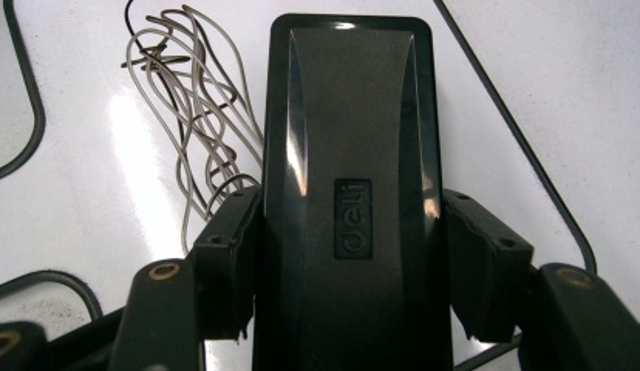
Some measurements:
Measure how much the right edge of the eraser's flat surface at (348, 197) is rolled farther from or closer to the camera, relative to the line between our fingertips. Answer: 1 degree closer to the camera.
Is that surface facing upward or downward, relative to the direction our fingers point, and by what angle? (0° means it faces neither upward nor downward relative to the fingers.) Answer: 30 degrees upward.
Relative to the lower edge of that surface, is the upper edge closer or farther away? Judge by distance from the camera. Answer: Farther away.
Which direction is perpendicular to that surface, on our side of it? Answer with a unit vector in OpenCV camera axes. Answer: [0.01, -0.21, -0.98]
